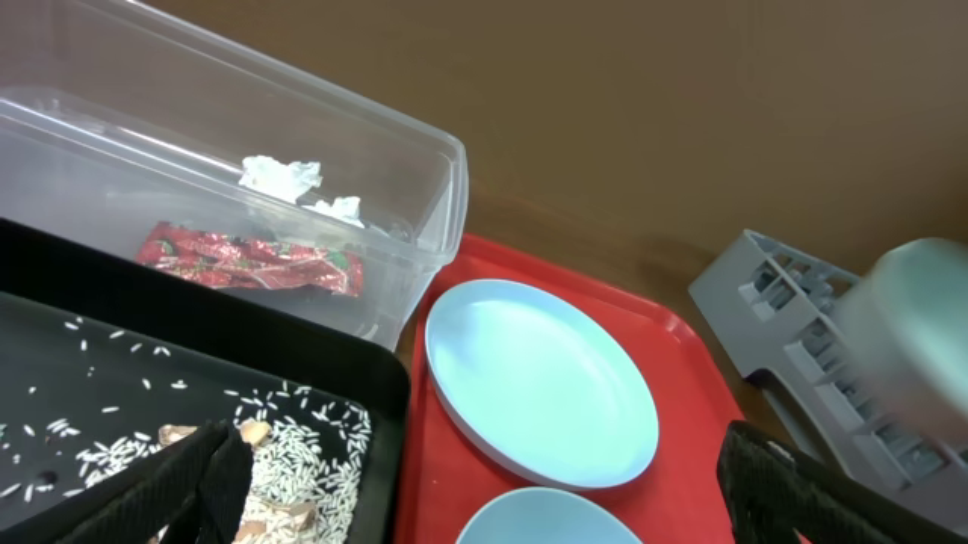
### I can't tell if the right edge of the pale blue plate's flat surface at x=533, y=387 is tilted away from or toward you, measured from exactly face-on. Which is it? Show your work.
Normal (right, down, forward): [0.39, -0.75, -0.53]
Result: Away.

